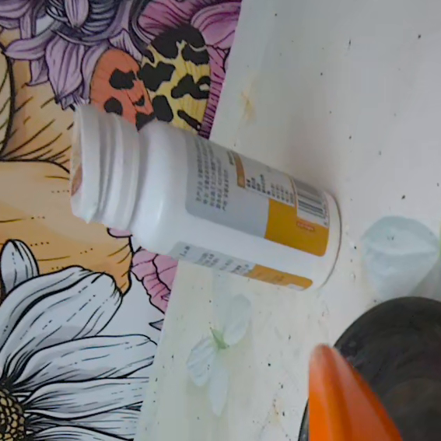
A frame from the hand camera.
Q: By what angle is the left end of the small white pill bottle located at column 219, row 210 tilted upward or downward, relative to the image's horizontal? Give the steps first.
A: Ends: left column 70, row 156; right column 337, row 253
Result: upward by 20 degrees
